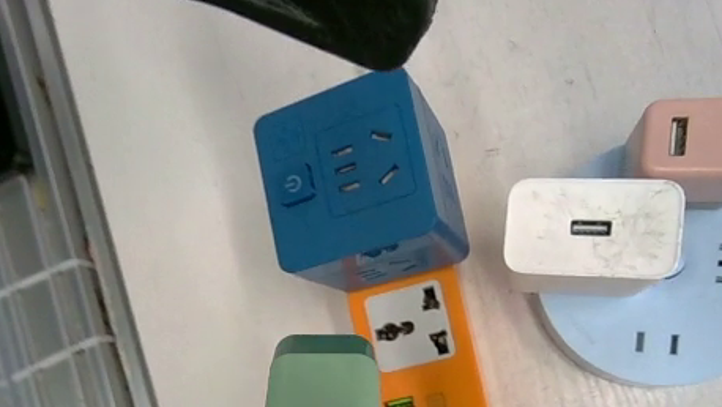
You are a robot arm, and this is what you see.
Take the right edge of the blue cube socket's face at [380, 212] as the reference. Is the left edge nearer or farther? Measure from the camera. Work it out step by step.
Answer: Normal (right, down, forward): [-0.32, -0.25, -0.91]
Result: Farther.
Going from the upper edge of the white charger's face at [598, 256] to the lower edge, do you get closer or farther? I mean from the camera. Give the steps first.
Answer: Normal (right, down, forward): [-0.24, -0.25, -0.94]
Result: Closer.
